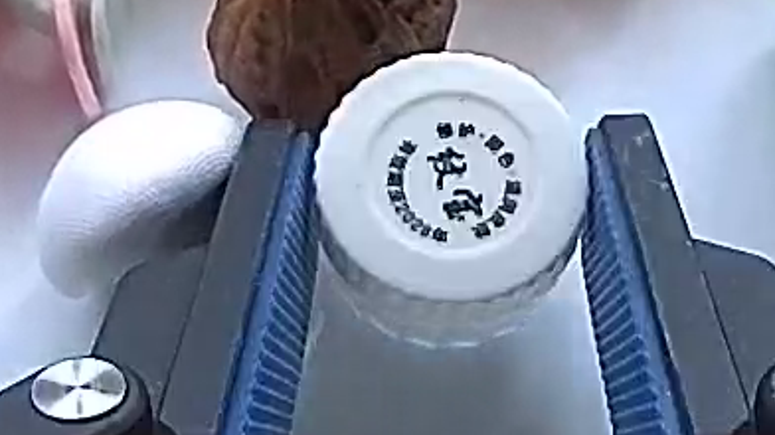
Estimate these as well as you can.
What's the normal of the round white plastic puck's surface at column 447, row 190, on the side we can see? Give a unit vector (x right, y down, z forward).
x=-0.02, y=-0.35, z=-0.94

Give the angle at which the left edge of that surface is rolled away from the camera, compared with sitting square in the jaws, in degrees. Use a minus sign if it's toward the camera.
-1

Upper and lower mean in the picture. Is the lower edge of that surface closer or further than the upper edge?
Closer

